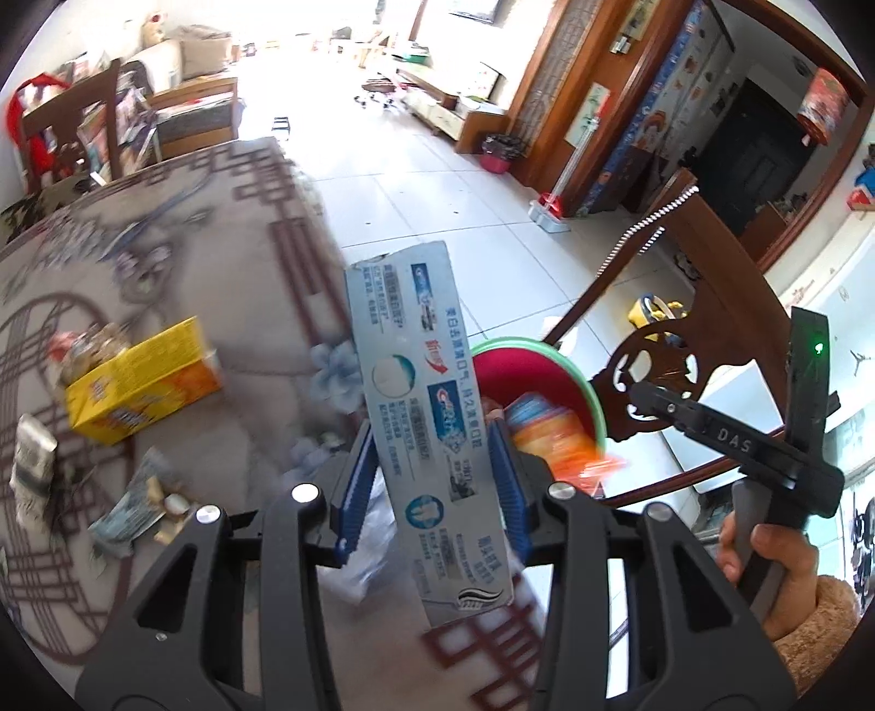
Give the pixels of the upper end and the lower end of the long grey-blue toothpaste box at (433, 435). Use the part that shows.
(400, 247) and (470, 619)

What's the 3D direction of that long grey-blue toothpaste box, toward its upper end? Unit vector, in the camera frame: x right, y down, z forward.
(-0.17, -0.98, -0.05)

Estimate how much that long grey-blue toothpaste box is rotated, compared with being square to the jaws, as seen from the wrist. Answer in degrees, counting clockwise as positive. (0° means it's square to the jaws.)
-11

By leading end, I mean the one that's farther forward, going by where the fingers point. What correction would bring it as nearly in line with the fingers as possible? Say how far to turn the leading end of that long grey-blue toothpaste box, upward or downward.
Turn it 75° down

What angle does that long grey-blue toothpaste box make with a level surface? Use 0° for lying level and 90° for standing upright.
29°

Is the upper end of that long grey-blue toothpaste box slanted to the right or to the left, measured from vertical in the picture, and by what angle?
11° left

